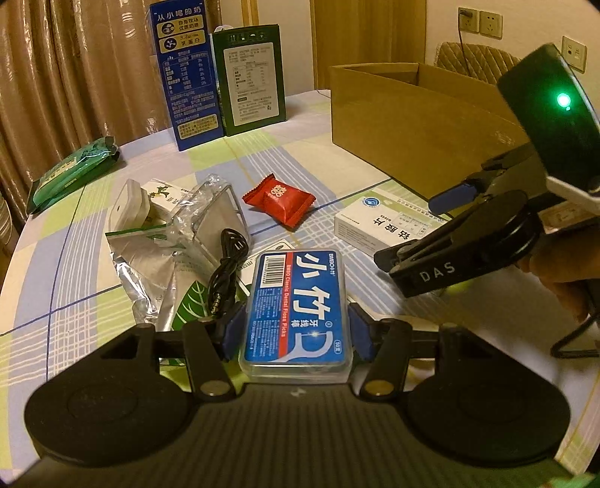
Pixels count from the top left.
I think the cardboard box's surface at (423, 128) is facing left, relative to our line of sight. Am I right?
yes

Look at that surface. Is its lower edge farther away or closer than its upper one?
farther away

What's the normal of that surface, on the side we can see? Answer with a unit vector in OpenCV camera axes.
x=-0.85, y=0.42, z=-0.31

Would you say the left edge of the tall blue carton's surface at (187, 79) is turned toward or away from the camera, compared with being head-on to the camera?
toward the camera

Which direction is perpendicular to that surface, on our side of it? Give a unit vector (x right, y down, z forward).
x=0.53, y=0.57, z=-0.63

